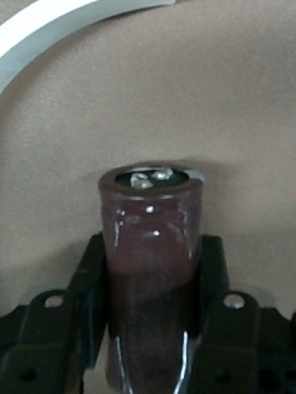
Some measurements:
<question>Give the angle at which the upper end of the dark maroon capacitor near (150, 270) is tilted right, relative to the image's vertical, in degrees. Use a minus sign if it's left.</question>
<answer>0</answer>
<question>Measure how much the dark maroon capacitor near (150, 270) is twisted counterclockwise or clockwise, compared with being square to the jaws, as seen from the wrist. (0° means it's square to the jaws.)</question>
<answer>Clockwise by 1 deg.</answer>
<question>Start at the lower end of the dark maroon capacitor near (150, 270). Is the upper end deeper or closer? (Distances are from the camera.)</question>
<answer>Closer.</answer>
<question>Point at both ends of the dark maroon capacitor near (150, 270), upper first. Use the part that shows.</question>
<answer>(150, 163) and (151, 393)</answer>
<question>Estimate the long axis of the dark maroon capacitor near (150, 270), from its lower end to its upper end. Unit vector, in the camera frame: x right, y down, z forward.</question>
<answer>x=-0.01, y=-0.95, z=-0.31</answer>
